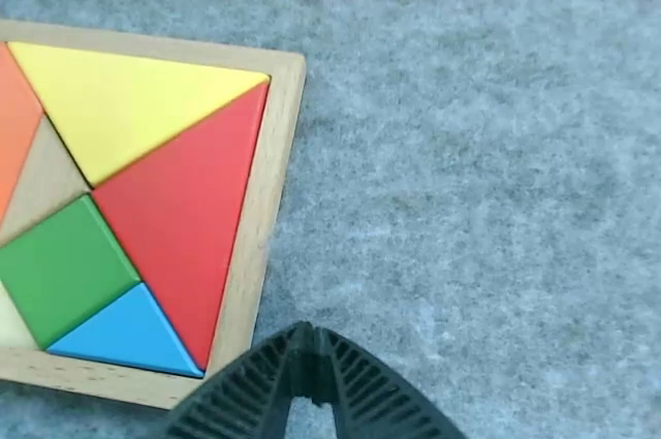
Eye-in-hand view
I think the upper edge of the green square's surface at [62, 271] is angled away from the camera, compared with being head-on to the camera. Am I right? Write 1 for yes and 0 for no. 1
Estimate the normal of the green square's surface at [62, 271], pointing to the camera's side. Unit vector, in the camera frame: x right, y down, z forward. [-0.05, -0.30, -0.95]
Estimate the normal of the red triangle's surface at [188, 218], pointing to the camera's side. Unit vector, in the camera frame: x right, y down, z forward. [-0.03, -0.30, -0.95]
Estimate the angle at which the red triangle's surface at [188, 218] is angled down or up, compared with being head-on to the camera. Up by 18°.
